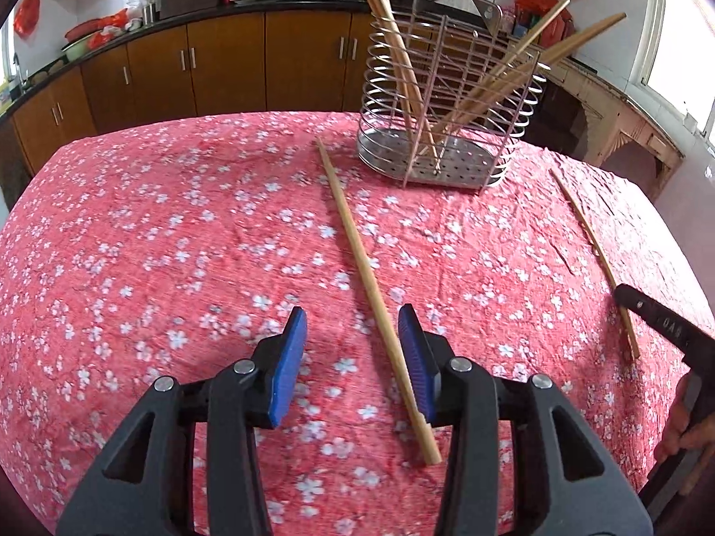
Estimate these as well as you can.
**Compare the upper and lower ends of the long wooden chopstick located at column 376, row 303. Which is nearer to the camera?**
lower

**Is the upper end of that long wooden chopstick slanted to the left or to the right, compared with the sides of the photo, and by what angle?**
left by 19°

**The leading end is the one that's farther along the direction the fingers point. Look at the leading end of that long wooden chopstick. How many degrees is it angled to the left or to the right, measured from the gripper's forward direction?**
left by 19°

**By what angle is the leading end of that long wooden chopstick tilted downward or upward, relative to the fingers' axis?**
up by 36°

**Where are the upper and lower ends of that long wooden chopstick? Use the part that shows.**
column 318, row 137 and column 433, row 465

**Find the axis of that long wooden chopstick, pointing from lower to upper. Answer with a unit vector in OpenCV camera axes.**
(-0.27, -0.81, 0.52)

